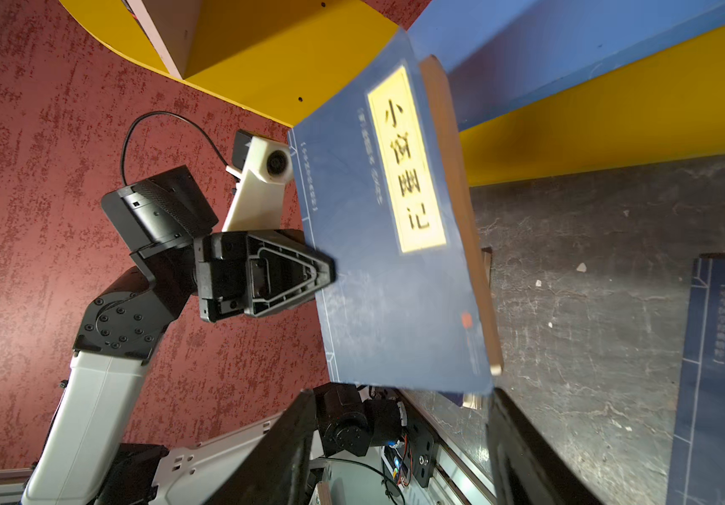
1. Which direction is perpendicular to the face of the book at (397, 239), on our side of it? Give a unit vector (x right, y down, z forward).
x=-0.69, y=0.13, z=-0.71
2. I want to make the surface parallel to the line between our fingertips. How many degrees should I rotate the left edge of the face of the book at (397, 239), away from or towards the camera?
Turn it 37 degrees towards the camera.
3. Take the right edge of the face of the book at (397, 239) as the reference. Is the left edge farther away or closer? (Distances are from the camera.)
Farther away.
